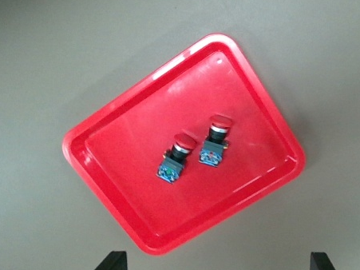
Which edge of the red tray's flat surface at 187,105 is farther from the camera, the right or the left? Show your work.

Normal (right, down, forward): (-0.19, 0.22, -0.96)
Result: Left

